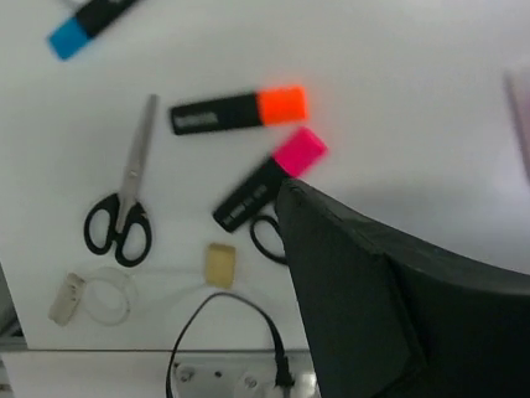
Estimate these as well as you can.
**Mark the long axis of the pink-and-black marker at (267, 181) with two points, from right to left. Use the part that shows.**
(316, 135) and (219, 225)

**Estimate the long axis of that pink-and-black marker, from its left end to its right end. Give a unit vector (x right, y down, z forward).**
x=0.68, y=-0.63, z=-0.37

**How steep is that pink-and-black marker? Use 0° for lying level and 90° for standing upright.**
3°.

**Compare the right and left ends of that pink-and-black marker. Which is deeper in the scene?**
The left end.

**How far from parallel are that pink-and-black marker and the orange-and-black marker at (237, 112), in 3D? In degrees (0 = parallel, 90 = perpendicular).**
37°.

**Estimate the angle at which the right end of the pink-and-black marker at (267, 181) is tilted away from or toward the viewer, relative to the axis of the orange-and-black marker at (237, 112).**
8° toward the viewer.

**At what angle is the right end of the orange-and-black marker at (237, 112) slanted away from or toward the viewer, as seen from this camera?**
15° toward the viewer.

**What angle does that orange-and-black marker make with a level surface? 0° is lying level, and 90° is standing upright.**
3°.

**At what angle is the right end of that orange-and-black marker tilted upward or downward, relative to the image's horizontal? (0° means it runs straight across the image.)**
8° upward.

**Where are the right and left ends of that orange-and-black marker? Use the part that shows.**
(305, 102) and (170, 122)

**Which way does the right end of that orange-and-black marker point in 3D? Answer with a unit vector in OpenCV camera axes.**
x=0.97, y=-0.08, z=-0.21

